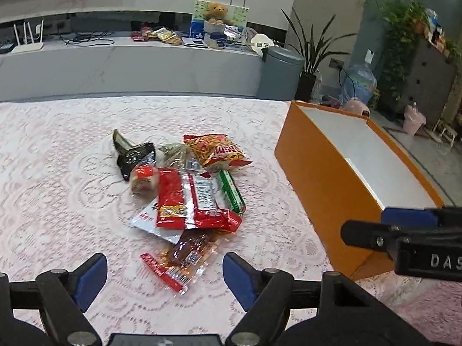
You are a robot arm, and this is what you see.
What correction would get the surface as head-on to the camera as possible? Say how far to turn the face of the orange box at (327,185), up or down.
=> turn it down by 1 deg
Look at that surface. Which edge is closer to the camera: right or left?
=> right
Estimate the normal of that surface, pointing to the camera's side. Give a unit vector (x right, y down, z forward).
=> (-0.94, -0.02, -0.34)
